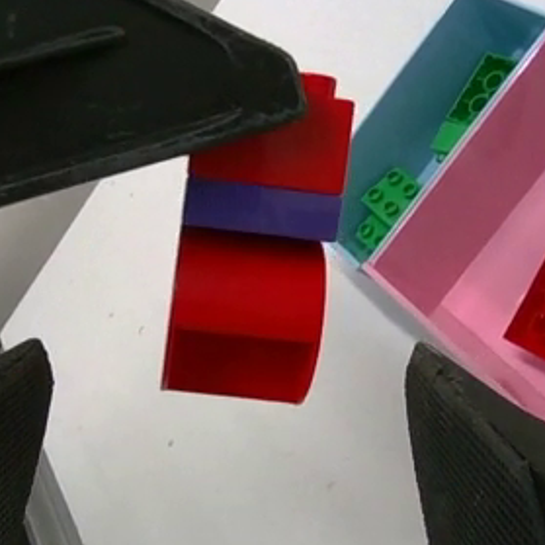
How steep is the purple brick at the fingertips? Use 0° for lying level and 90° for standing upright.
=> 49 degrees
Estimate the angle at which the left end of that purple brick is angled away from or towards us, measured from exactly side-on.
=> 4 degrees towards us
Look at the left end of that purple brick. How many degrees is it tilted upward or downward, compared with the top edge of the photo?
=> 7 degrees upward
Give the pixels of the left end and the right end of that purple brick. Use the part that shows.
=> (x=184, y=202) and (x=339, y=220)
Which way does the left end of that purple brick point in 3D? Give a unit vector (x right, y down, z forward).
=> (-0.99, -0.11, -0.09)
